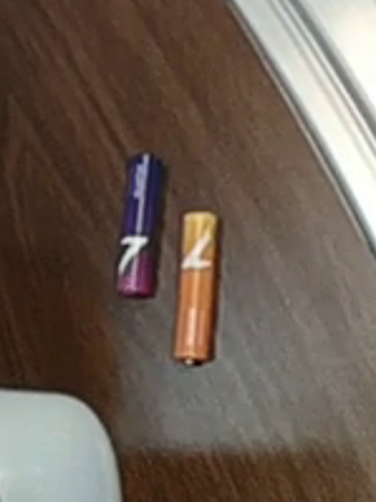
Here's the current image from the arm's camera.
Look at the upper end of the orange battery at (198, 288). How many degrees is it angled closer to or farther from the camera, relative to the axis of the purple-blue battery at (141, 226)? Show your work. Ends: upper (201, 213); lower (194, 364)
Axis, lower to upper (right, down, forward): (0.03, -0.98, 0.20)
Other ends: upper (147, 154); lower (133, 297)
Other axis, lower to upper: (0.08, -0.97, 0.21)
Result: Closer to the camera by 1 deg.
